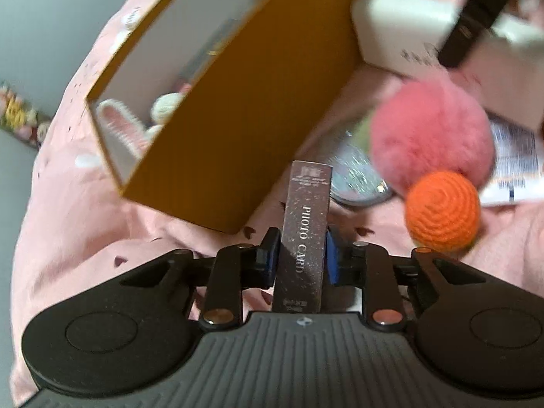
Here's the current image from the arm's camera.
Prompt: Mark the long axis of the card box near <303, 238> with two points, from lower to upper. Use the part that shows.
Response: <297, 314> and <310, 161>

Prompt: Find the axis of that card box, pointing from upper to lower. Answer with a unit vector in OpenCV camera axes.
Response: x=-0.13, y=0.92, z=-0.38

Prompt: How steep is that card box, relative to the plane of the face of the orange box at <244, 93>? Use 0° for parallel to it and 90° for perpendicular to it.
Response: 38°

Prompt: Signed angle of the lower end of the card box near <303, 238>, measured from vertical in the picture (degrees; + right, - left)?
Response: -5

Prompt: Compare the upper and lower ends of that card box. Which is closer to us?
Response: the lower end

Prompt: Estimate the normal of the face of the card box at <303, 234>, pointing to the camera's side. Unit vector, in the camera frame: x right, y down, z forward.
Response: x=-0.09, y=-0.39, z=-0.92

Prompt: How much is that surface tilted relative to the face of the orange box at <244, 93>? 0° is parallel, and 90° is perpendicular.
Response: 74°

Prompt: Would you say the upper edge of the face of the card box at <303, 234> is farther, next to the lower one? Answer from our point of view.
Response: yes

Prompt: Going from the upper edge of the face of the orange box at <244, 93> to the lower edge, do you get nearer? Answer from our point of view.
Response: no

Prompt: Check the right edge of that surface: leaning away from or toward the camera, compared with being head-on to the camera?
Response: away from the camera

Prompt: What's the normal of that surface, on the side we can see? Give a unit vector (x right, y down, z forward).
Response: x=0.63, y=0.52, z=-0.58

